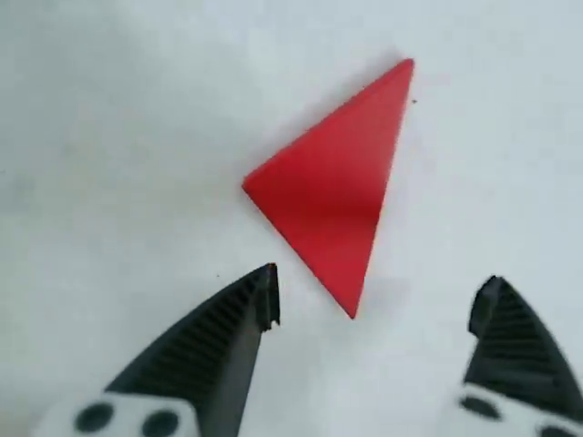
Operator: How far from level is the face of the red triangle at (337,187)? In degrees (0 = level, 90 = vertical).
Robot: 1 deg
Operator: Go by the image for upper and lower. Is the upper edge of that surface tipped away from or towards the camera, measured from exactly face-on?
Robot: towards the camera
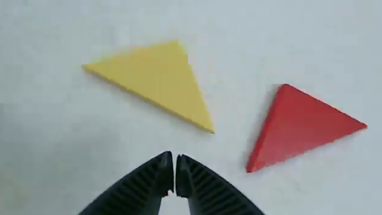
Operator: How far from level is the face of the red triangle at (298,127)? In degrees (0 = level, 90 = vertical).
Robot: 0 deg
